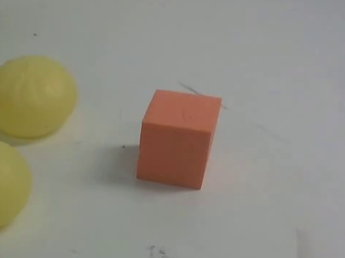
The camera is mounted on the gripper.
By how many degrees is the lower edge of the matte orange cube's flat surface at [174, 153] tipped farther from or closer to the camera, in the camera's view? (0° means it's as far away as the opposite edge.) farther from the camera by 33°
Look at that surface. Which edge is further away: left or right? the left edge
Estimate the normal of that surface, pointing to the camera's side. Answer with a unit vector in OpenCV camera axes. (-0.16, 0.51, -0.84)
